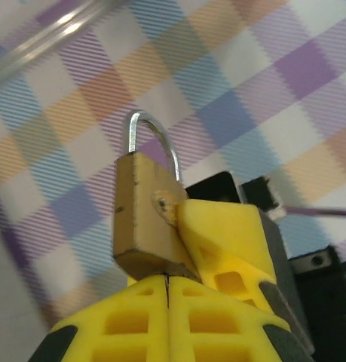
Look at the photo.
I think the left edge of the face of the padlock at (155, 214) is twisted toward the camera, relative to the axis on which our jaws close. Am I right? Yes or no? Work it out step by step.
Normal (right, down, forward): [0.78, -0.43, -0.45]
Line between the fingertips: [1.00, -0.01, 0.02]
Result: Yes.
